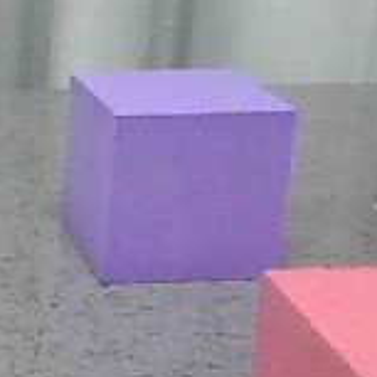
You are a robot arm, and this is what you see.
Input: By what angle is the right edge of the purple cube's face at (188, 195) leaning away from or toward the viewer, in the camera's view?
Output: 19° away from the viewer
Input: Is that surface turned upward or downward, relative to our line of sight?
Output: downward
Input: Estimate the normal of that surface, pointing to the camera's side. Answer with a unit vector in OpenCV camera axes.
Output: [0.31, 0.33, -0.89]
